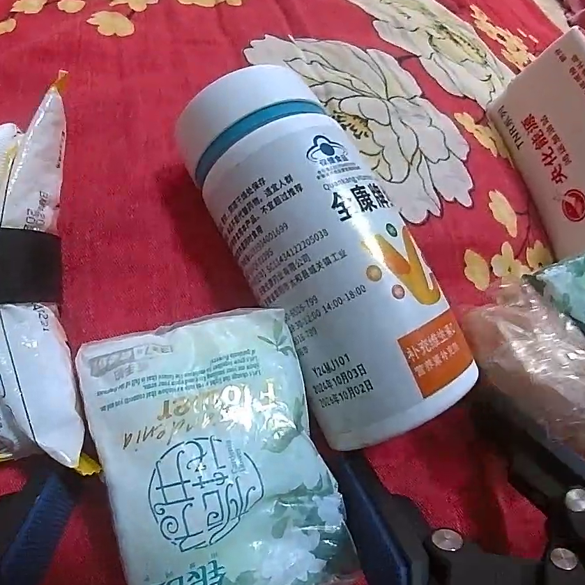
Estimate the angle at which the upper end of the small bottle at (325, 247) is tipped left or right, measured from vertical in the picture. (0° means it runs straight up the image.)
left by 30 degrees

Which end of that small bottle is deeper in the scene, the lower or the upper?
upper

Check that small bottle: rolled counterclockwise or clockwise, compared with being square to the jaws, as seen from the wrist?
counterclockwise

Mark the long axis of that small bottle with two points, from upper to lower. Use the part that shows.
(217, 80) and (415, 426)

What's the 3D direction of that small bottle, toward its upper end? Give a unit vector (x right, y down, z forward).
x=-0.46, y=-0.87, z=0.17

